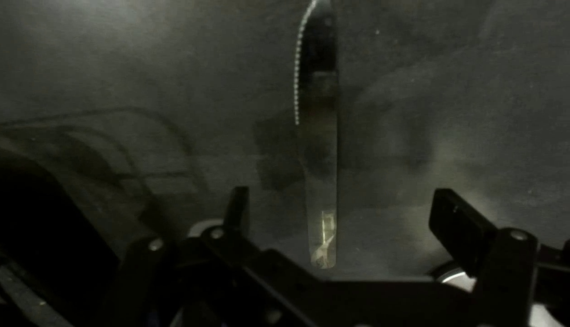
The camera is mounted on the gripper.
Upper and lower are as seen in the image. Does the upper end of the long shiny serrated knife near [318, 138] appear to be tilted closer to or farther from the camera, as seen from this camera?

Closer to the camera

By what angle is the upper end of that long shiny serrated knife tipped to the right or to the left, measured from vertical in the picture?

To the left by 2°

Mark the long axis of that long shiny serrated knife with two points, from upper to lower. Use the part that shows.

[313, 0] and [322, 268]

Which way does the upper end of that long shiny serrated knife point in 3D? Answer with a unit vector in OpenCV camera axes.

[-0.09, -0.76, -0.64]

